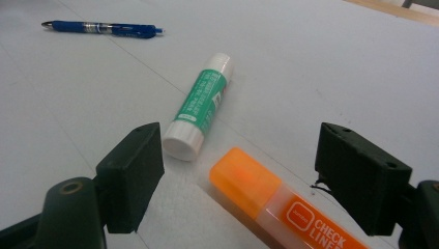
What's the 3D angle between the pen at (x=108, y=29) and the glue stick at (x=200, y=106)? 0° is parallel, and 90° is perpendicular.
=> 81°
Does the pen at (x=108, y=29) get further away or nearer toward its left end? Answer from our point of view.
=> Further away
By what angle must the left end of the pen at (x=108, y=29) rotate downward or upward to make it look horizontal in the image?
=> Turn it down by 4°
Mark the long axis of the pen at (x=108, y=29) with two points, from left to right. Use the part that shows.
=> (x=42, y=24) and (x=163, y=32)
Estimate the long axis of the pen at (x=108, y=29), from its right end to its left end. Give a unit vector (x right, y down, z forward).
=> x=-0.99, y=-0.10, z=0.08
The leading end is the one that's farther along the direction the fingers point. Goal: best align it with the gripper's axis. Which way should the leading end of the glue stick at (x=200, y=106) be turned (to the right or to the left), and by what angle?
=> Turn it left by 20°
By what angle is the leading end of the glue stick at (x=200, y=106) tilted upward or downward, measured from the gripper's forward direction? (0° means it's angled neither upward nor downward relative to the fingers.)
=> Up by 34°
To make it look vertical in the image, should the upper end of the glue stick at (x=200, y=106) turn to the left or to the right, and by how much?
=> Turn it left by 25°
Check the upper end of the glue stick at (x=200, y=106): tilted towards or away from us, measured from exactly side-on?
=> Away
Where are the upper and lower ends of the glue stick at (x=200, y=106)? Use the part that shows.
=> (x=225, y=54) and (x=175, y=158)
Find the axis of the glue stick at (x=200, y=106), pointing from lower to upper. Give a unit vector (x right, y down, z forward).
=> x=0.28, y=-0.75, z=0.60
